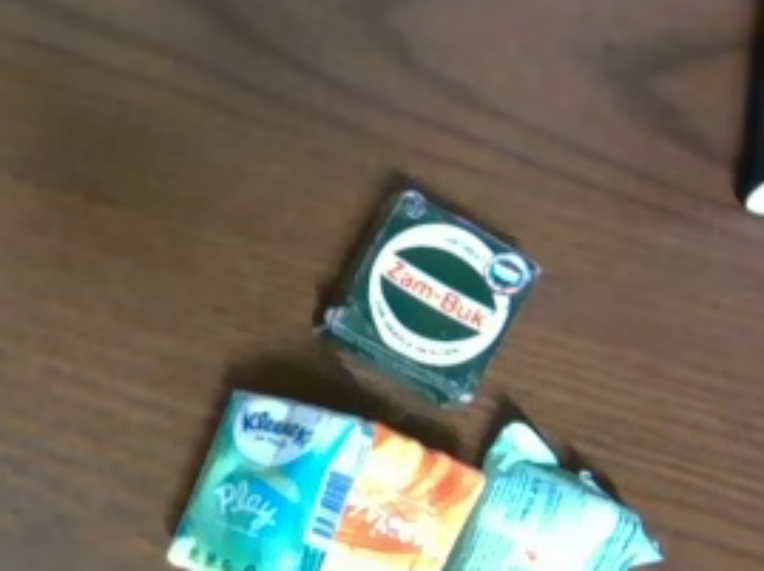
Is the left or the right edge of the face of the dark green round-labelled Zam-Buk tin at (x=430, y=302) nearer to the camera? The left edge.
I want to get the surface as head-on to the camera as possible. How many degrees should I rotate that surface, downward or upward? Turn it downward by 12 deg.
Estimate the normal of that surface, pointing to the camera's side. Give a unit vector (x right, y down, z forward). [0.36, -0.21, -0.91]
